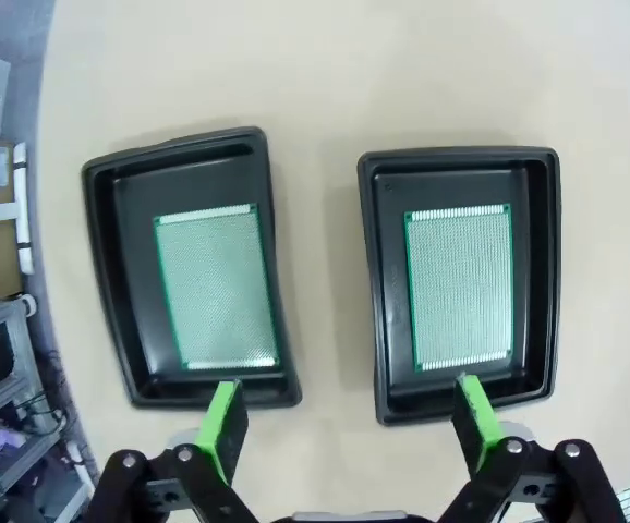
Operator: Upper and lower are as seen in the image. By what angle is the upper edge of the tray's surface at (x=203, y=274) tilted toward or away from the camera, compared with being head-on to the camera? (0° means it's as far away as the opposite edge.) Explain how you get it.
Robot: Normal (right, down, forward): x=-0.05, y=0.20, z=-0.98
Result: Toward the camera by 14°.
